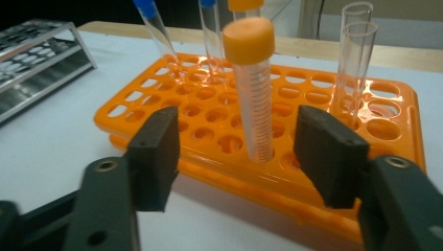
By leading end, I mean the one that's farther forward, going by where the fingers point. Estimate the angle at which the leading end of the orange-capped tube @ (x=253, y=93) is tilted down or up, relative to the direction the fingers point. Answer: down by 61 deg
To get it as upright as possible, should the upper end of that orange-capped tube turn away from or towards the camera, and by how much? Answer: turn it away from the camera by 3 deg
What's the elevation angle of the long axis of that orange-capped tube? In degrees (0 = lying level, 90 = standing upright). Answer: 86 deg
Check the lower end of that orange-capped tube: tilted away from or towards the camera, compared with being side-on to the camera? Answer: away from the camera
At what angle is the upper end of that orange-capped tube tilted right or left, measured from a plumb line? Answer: left by 3 deg
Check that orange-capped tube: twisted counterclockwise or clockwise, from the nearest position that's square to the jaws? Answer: counterclockwise
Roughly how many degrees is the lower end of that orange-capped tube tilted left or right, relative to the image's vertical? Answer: right by 6 deg
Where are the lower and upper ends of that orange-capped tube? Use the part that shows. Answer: (x=261, y=162) and (x=245, y=18)
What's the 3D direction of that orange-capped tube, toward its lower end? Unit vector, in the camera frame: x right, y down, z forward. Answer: [0.19, 0.67, 0.72]
